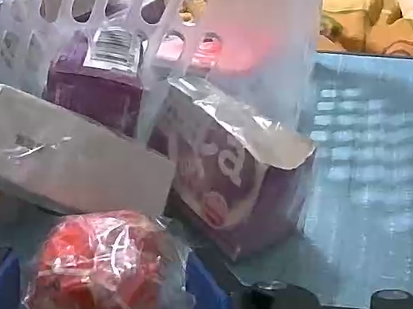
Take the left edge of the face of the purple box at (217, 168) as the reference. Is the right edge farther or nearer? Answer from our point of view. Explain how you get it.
Normal (right, down, forward): x=-0.73, y=0.15, z=-0.67
Result: nearer

